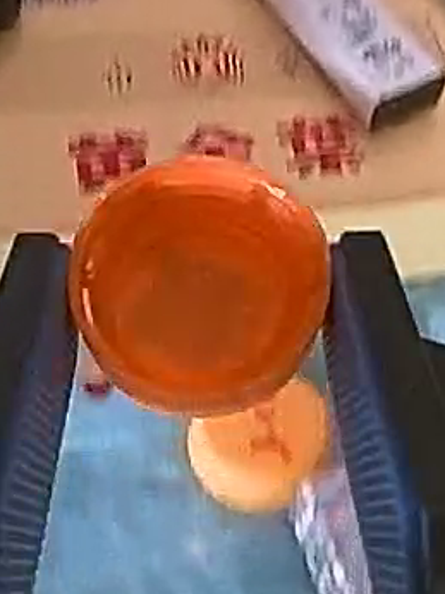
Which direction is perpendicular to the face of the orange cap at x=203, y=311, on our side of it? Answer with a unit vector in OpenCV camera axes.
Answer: (0.10, 0.08, -0.99)
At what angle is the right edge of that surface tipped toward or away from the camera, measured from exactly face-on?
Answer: away by 5 deg
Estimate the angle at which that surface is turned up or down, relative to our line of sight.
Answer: down by 5 deg
